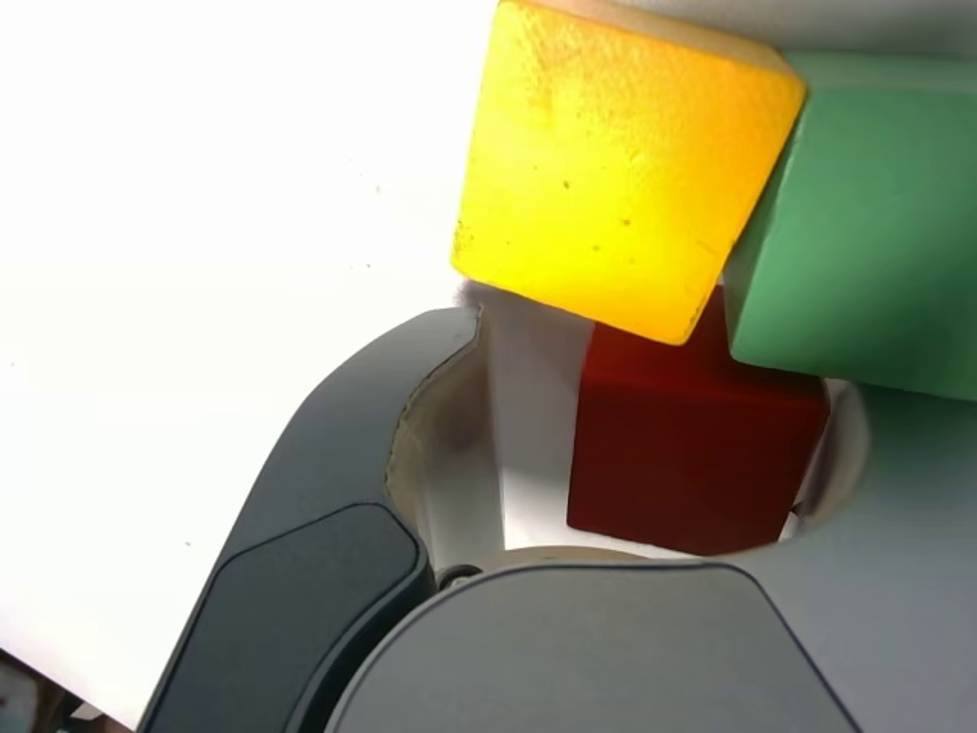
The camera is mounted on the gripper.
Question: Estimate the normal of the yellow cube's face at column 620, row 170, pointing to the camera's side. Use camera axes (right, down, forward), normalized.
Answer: x=-0.26, y=0.53, z=-0.81

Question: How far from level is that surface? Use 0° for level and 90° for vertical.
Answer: 1°

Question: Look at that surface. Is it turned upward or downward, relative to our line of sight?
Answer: down

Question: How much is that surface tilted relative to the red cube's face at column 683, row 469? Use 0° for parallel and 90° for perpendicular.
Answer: 1°

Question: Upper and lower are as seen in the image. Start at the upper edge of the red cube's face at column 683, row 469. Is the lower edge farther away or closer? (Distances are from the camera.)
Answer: farther away

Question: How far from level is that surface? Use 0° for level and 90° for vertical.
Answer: 2°

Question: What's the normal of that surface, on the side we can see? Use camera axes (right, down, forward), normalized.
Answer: x=-0.27, y=0.51, z=-0.82

